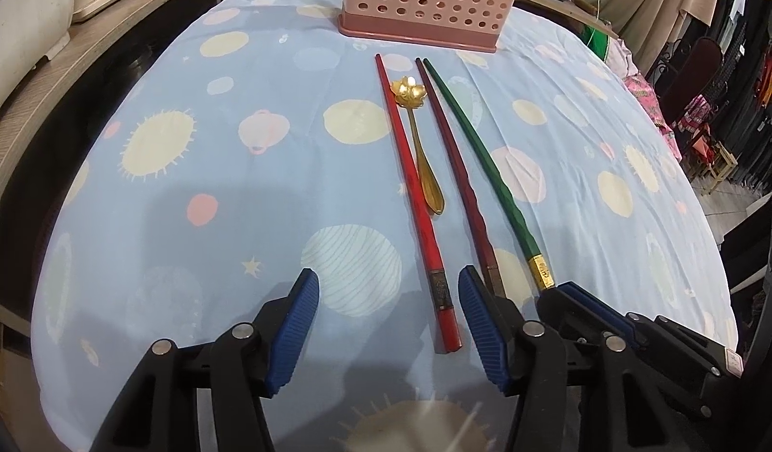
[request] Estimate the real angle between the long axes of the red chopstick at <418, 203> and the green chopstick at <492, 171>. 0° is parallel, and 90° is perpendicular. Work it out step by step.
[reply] Ends: upper <377, 54>; lower <453, 352>
Axis, lower to upper (right, down, forward): x=-0.16, y=-0.87, z=0.46
Other ends: upper <424, 59>; lower <547, 289>
Other axis, lower to upper: x=-0.24, y=-0.86, z=0.45
Result: 5°.
